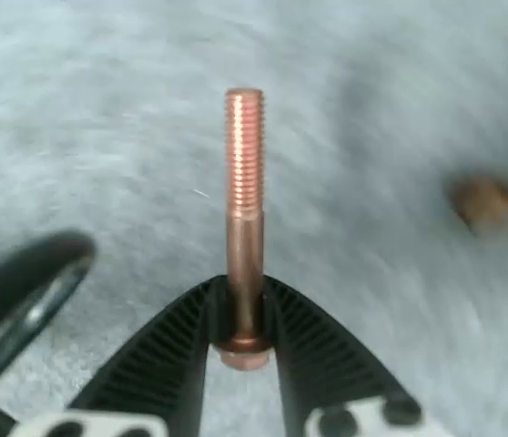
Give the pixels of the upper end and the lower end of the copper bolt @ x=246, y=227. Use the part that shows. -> x=244, y=88 and x=248, y=369
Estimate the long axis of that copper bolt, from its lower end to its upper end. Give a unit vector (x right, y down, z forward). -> x=0.00, y=-0.92, z=-0.39
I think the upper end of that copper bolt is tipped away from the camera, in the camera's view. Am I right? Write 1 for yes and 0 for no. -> 0
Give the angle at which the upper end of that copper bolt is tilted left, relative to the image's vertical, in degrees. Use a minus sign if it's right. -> 1
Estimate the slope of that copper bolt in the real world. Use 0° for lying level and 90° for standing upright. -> 3 degrees
